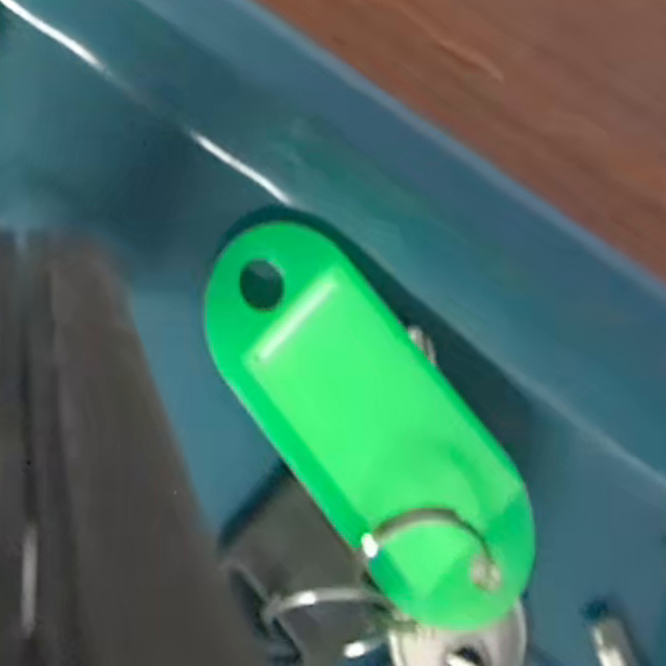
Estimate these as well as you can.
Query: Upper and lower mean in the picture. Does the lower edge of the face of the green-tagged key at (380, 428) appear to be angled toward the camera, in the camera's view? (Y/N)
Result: N
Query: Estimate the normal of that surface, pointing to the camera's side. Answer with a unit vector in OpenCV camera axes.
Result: x=0.24, y=0.26, z=-0.93
